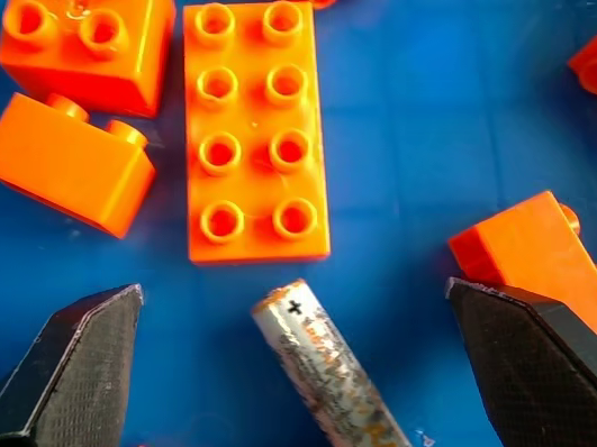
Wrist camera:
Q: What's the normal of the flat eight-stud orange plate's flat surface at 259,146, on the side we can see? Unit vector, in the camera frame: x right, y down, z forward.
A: x=0.06, y=-0.21, z=-0.98
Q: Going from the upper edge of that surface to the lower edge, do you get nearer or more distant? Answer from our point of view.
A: nearer
